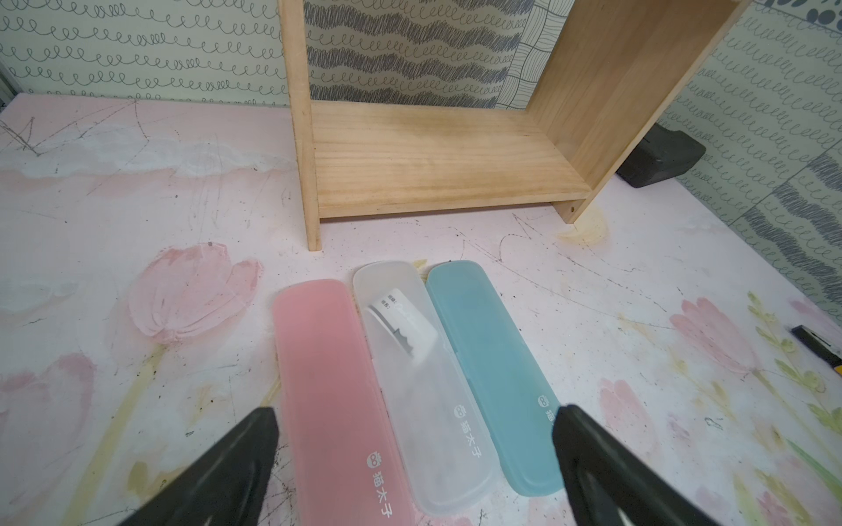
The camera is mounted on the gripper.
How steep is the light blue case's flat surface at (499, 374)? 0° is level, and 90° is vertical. 3°
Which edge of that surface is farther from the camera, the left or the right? right
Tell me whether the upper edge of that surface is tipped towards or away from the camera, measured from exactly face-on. away
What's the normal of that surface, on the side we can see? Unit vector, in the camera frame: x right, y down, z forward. x=0.15, y=-0.60, z=-0.78
